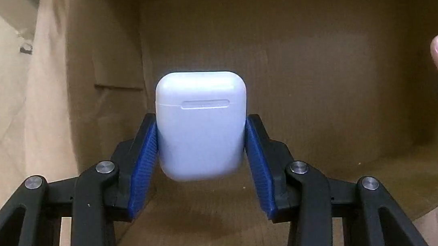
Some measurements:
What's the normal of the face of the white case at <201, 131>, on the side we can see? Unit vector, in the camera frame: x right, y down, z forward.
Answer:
x=0.14, y=0.27, z=-0.95
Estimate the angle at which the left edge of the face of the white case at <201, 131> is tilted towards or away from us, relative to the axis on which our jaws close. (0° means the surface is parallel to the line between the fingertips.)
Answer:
Towards by 4 deg.
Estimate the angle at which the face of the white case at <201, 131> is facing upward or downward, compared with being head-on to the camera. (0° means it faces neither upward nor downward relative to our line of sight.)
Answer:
Down by 18 deg.
